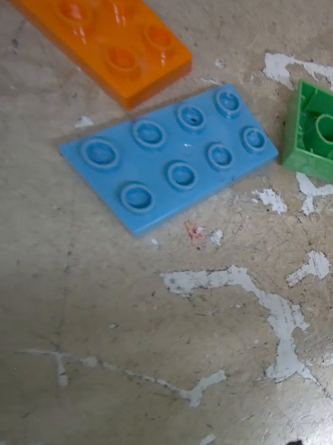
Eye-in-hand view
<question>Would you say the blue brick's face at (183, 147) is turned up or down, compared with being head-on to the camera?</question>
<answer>Up</answer>
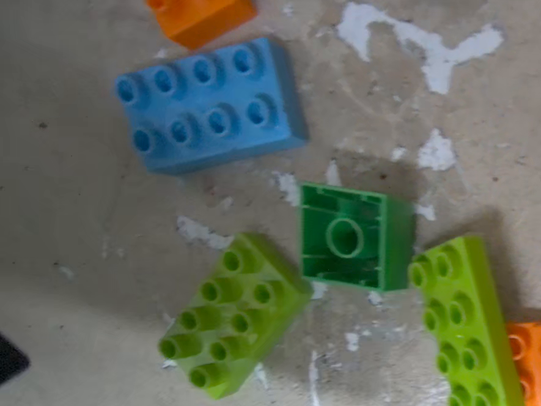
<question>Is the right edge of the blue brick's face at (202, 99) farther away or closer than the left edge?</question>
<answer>Closer</answer>
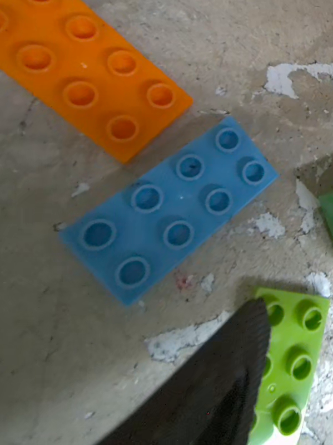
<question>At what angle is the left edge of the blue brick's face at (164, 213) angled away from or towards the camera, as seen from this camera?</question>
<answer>Towards by 1°</answer>
